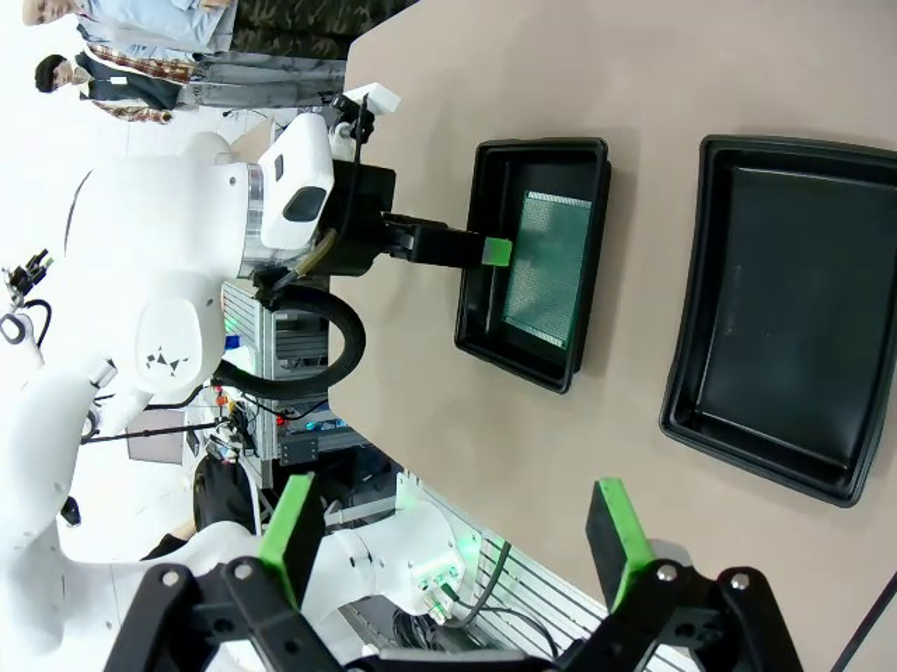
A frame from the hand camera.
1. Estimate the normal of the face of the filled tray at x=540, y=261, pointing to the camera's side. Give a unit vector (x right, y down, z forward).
(-0.80, 0.06, -0.60)
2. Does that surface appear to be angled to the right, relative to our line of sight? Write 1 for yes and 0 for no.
0
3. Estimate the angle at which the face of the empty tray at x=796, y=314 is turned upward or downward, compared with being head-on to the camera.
0°
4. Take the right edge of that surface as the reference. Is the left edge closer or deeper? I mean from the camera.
deeper
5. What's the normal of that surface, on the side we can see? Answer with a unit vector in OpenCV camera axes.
(-0.79, 0.05, -0.61)
